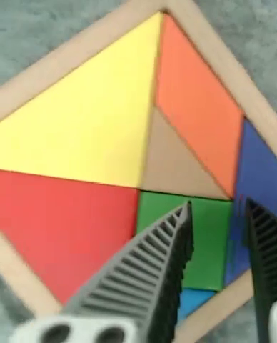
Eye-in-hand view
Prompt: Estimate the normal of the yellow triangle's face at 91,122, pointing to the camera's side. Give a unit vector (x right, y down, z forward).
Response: [-0.19, 0.01, -0.98]

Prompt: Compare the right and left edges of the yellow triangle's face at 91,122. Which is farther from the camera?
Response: the left edge

